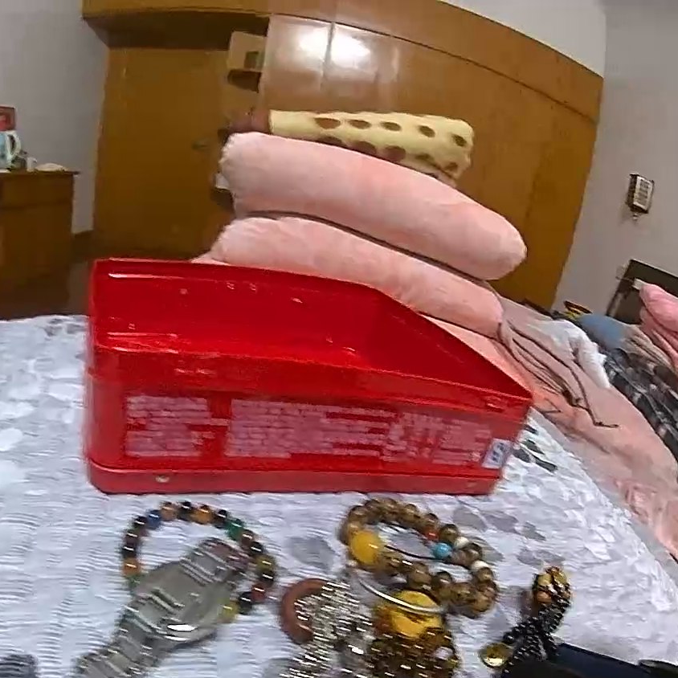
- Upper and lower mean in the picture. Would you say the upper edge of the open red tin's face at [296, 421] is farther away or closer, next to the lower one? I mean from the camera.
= Closer
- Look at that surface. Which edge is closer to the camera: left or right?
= The left edge
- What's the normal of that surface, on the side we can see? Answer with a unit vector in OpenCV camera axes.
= x=0.40, y=0.33, z=-0.85
